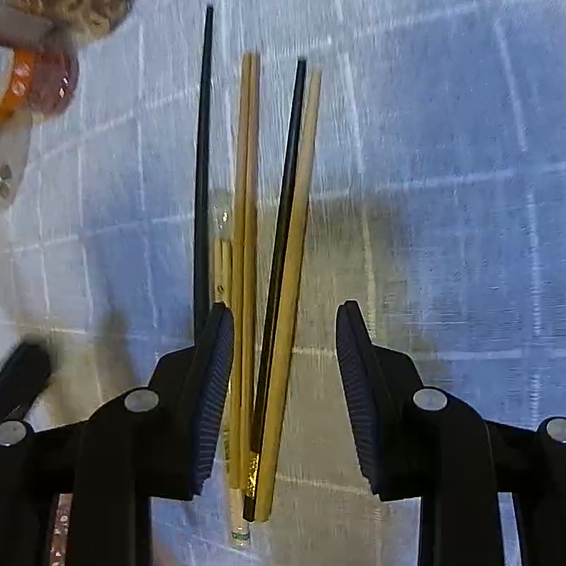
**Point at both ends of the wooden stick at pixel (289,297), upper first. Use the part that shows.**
(315,68) and (260,522)

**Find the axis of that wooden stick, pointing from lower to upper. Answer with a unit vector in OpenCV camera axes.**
[0.11, -0.98, -0.17]

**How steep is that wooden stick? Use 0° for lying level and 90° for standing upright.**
1°

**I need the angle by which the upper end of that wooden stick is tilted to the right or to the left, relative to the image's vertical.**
to the right by 7°

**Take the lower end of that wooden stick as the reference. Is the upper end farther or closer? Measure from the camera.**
closer

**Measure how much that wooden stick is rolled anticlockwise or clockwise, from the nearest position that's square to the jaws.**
clockwise by 7°

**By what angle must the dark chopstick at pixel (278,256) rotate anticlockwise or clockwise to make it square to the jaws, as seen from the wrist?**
turn it anticlockwise by 7°

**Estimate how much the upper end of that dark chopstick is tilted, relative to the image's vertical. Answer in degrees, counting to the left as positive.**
-7

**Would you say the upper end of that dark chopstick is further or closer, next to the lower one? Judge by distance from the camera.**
closer

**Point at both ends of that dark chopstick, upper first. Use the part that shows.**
(303,58) and (253,454)

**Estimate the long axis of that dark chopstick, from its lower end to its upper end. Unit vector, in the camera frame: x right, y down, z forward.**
[0.13, -0.97, -0.18]

